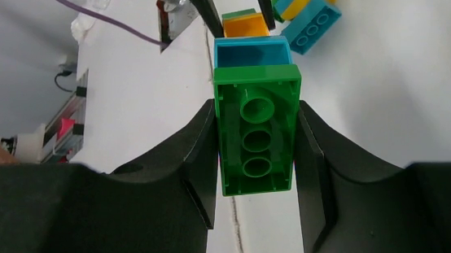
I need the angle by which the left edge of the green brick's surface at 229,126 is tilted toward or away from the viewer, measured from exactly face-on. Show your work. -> Normal (right, down, forward): [0.03, 0.68, -0.74]
Result: 3 degrees toward
